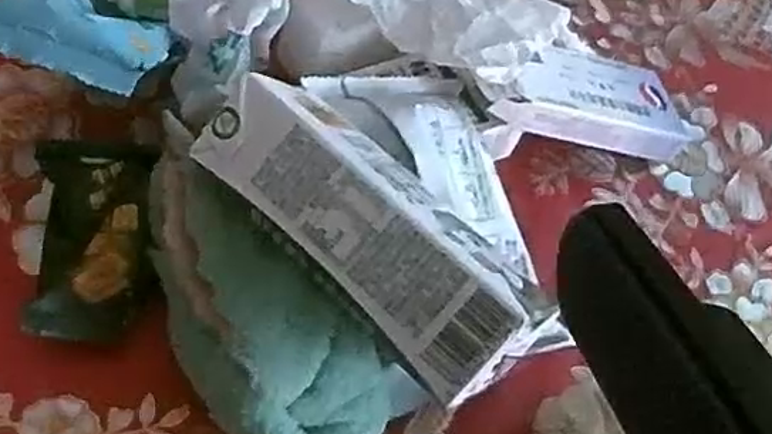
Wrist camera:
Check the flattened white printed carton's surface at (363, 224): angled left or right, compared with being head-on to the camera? left
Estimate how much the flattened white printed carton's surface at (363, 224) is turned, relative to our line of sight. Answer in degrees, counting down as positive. -2
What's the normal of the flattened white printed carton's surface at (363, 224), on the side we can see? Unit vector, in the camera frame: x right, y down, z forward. x=-0.37, y=-0.04, z=-0.93
